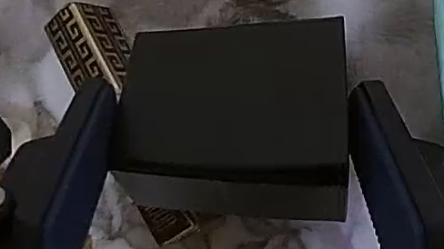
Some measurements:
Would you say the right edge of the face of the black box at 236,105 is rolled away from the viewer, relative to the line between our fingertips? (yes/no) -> no
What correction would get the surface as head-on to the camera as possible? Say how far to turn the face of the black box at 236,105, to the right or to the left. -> turn it right by 13 degrees
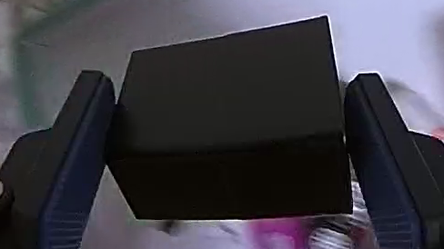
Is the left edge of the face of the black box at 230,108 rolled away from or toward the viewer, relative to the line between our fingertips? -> away
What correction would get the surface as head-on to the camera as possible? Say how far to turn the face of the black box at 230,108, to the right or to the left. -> turn it right by 16 degrees
